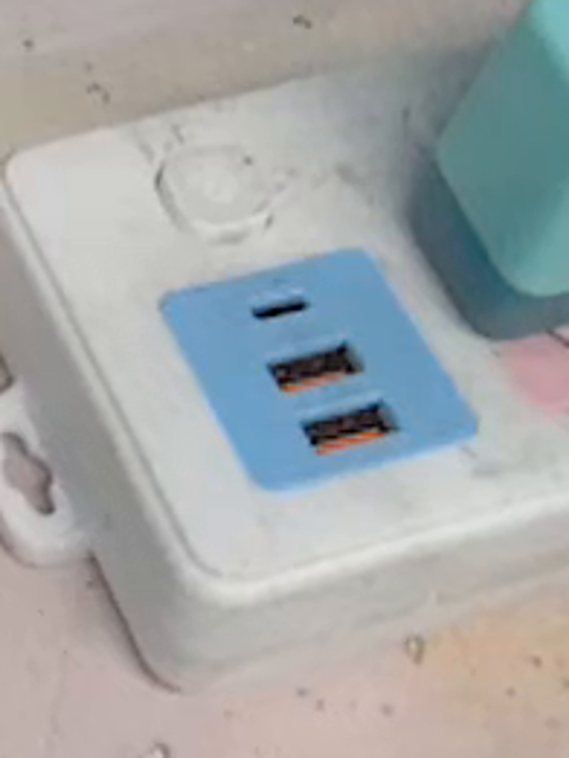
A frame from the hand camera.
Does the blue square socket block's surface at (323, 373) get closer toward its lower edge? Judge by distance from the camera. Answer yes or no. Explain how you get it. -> Normal (right, down, forward): x=0.22, y=-0.59, z=-0.78
Result: yes
